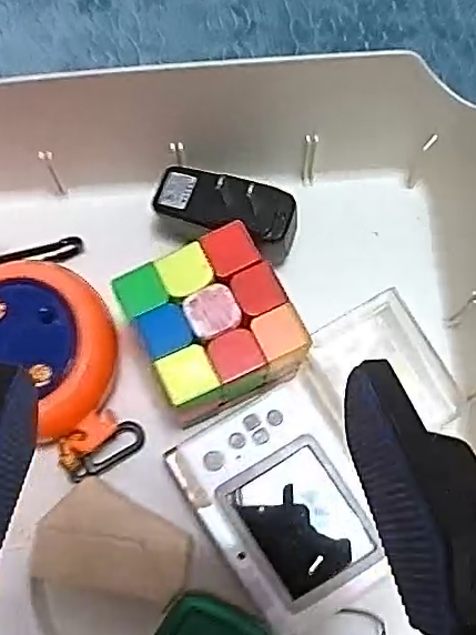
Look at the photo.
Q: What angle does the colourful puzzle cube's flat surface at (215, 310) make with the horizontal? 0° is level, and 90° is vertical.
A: 1 deg.
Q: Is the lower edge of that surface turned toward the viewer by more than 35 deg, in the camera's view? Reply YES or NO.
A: NO
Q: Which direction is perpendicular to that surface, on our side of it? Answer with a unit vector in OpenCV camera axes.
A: [0.00, -0.28, -0.96]
